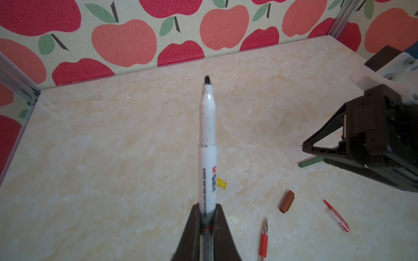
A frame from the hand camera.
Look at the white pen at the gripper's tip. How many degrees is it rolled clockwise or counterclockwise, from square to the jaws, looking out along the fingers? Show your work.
Ends: upper column 208, row 75; lower column 206, row 260
Axis, lower to upper (right, down, forward): (0.01, -0.99, -0.16)
Fingers: (-0.03, -0.46, 0.89)
Result: 0°
